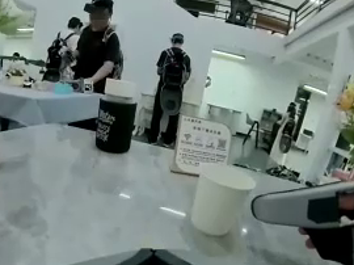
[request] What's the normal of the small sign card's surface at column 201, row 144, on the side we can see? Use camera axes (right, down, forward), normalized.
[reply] [0.23, -0.12, -0.97]
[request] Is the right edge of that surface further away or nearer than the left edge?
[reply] further away
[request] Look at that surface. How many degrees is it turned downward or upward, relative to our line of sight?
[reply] 3 degrees upward
